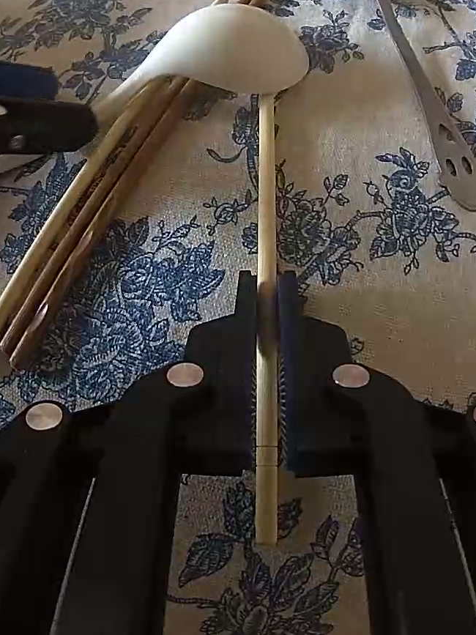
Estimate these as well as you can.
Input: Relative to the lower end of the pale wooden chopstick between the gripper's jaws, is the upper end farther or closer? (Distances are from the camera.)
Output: Farther.
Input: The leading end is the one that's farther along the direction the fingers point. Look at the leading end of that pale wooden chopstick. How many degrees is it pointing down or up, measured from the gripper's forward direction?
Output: 42° up.
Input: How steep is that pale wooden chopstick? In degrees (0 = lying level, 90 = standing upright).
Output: 1°.
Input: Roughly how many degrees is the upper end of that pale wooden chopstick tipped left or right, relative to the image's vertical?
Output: 0°.
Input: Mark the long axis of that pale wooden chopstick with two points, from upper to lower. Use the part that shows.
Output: <266, 94> and <268, 545>
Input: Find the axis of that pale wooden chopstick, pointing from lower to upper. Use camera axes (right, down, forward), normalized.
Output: [0.02, -0.96, 0.27]
